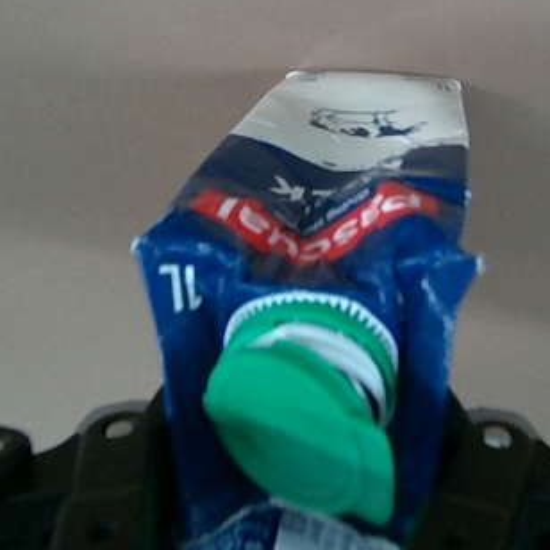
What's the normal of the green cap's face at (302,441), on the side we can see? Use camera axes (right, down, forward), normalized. (-0.34, 0.46, -0.82)
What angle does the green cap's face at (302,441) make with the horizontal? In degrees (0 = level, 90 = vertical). 9°.
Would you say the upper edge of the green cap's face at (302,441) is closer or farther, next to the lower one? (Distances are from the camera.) Closer.
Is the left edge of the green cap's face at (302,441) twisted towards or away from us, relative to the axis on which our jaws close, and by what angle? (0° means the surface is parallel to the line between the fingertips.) 14° away.
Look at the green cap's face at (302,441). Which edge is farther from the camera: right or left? Left.
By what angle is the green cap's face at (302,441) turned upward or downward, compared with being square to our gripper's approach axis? 9° down.
